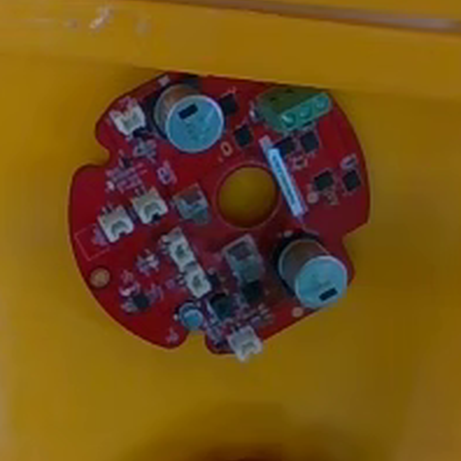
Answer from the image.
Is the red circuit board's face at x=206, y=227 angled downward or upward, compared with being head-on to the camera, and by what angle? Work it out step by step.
Normal (right, down, forward): x=0.32, y=0.35, z=-0.88
Result: 21 degrees down
